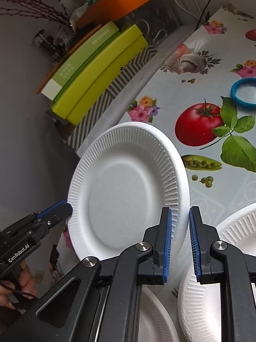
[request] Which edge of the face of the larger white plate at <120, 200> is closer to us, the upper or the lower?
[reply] lower
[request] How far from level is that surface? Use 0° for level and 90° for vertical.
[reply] 6°
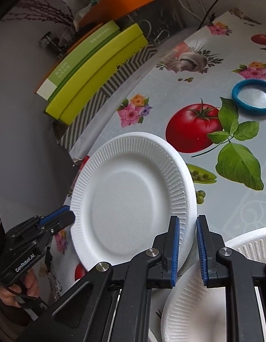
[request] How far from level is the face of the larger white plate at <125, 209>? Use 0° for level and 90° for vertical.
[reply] 6°
